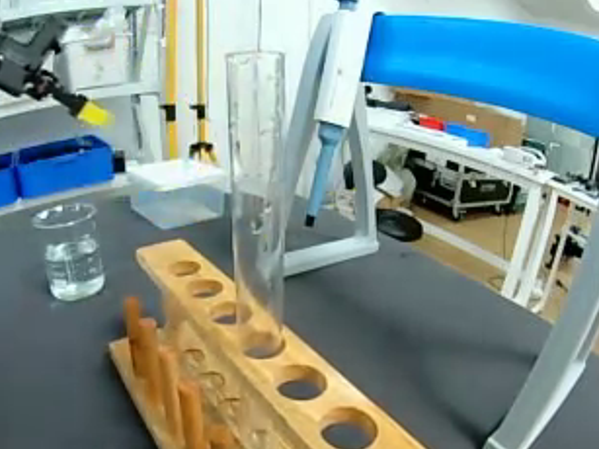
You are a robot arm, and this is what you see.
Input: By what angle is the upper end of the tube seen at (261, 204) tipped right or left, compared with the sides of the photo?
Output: Left by 1°.
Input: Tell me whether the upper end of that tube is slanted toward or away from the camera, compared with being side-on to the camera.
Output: Toward the camera.
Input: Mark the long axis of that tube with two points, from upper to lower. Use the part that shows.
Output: (257, 51) and (263, 358)
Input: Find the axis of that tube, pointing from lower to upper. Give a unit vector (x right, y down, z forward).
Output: x=0.03, y=-0.92, z=-0.38
